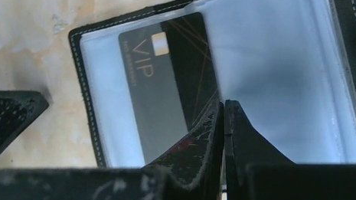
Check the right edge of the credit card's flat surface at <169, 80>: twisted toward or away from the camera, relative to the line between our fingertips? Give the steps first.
Normal (right, down, forward): x=-0.45, y=0.15, z=-0.88
Line between the fingertips: x=0.99, y=0.01, z=-0.16
Result: toward
